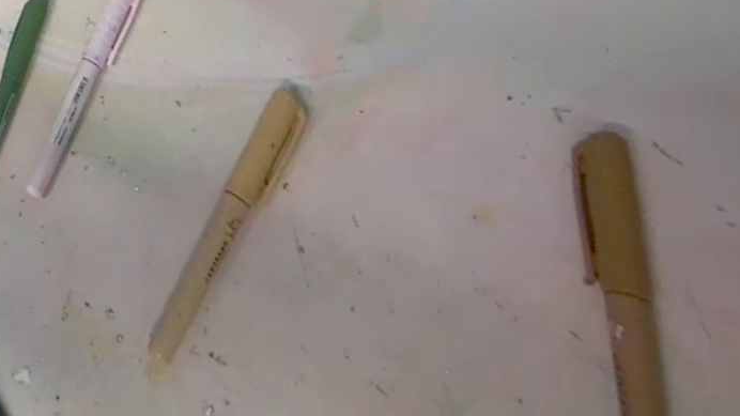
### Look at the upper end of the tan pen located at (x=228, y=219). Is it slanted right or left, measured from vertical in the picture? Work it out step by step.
Ends: upper (x=300, y=87); lower (x=153, y=357)
Result: right

